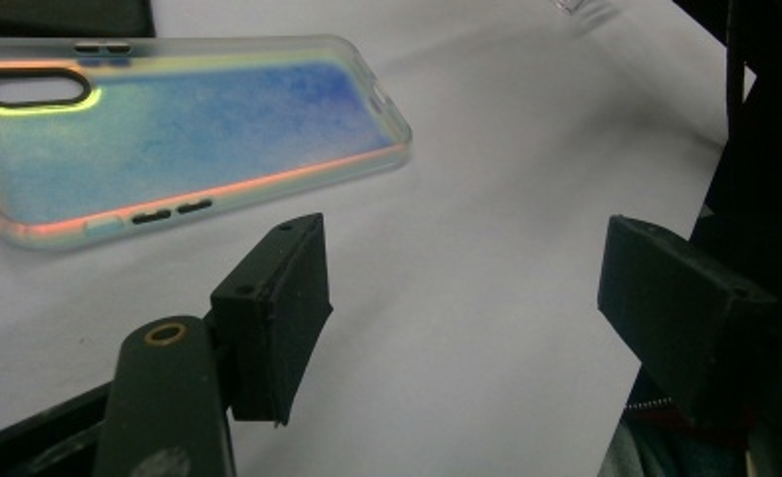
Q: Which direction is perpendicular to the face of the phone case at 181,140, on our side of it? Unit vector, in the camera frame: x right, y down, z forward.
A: x=0.35, y=-0.47, z=-0.81
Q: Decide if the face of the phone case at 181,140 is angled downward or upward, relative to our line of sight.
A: Up.
